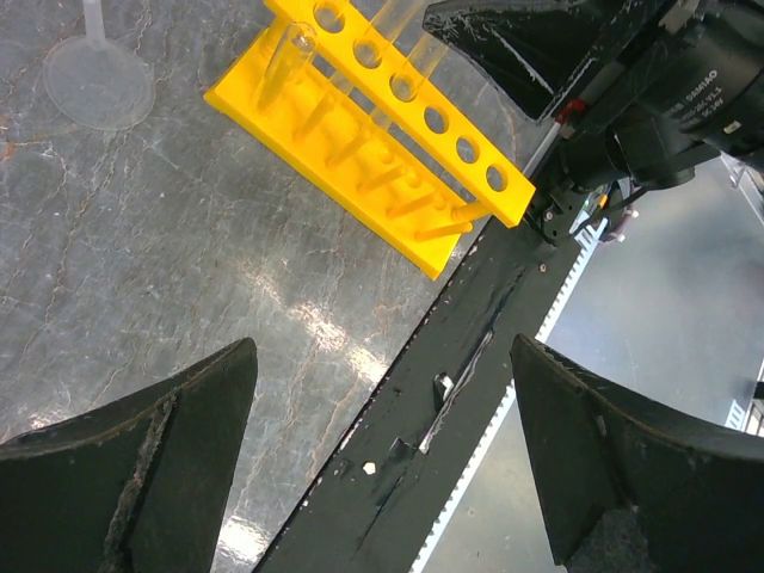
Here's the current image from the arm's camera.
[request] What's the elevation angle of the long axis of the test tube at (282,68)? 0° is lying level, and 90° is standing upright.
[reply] 85 deg.
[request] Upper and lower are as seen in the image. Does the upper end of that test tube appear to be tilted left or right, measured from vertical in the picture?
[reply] Right.
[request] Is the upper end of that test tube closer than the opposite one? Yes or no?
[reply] Yes.
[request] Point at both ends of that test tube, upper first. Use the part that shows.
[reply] (309,26) and (255,109)
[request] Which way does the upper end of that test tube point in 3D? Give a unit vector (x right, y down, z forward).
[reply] [0.52, -0.14, -0.84]
